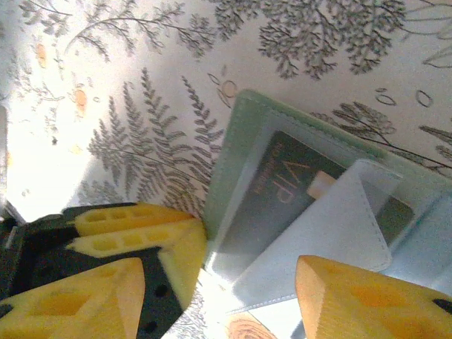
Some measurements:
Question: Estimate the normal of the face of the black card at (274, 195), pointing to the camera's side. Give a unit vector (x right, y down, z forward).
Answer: (-0.63, 0.22, -0.75)

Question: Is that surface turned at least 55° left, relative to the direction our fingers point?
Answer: no

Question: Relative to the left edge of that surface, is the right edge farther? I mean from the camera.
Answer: no

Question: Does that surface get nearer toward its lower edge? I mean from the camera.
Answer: no

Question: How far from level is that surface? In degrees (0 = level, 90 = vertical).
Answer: 5°

